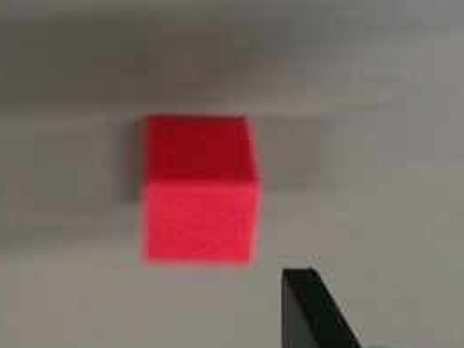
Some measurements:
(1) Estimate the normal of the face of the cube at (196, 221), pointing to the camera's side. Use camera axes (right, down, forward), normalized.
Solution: (0.08, 0.61, -0.79)
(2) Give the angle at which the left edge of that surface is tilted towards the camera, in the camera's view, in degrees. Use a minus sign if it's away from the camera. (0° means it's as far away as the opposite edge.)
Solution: 2
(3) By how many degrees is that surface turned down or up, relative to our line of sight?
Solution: down by 41 degrees
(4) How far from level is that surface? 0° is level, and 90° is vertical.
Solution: 4 degrees
